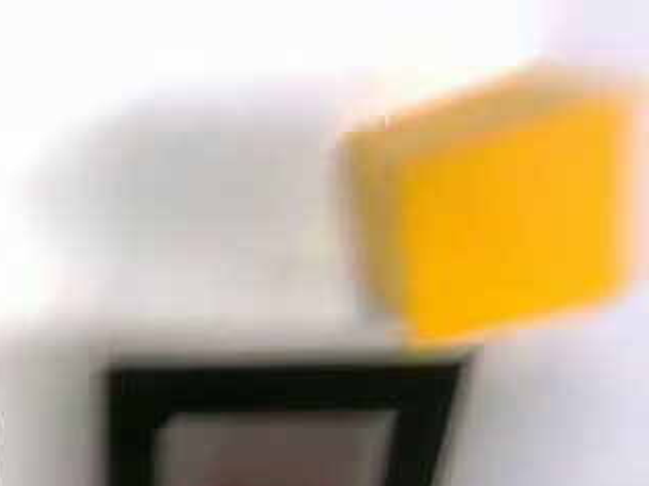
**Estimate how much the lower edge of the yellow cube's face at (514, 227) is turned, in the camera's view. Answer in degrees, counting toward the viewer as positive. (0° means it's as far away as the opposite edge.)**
-13

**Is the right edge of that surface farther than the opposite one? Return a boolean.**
True

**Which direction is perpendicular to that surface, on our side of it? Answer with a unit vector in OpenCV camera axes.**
[0.20, 0.20, -0.96]

